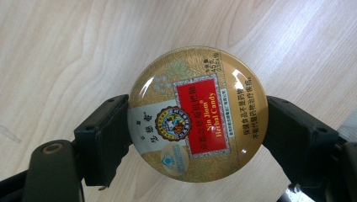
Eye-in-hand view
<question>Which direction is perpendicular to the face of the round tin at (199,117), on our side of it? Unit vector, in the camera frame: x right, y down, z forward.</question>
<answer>[-0.03, 0.18, -0.98]</answer>
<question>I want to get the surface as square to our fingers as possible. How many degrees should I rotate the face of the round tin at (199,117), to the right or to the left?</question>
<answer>turn it 2° right</answer>
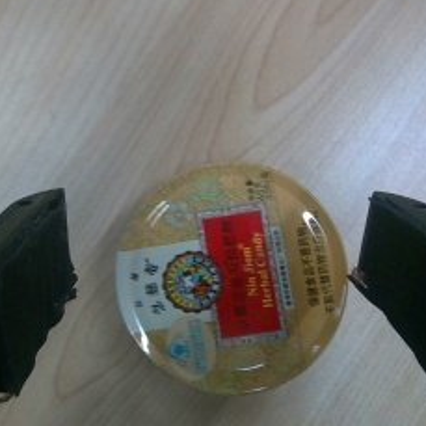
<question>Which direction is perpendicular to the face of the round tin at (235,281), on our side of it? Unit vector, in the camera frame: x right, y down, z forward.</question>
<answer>[0.02, -0.07, -1.00]</answer>
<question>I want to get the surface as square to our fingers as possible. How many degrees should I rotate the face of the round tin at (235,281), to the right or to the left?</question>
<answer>turn it 4° right</answer>
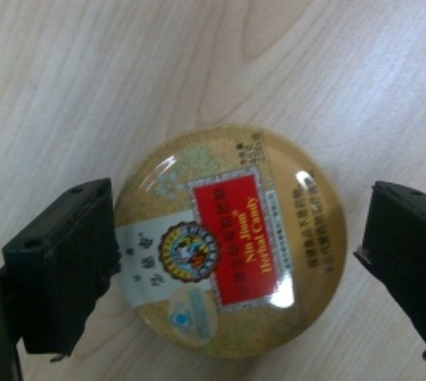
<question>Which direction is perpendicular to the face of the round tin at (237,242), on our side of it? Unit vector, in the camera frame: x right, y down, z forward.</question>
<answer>[-0.03, 0.06, -1.00]</answer>
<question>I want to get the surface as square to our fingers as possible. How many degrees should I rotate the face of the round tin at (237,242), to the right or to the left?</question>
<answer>turn it 3° right</answer>
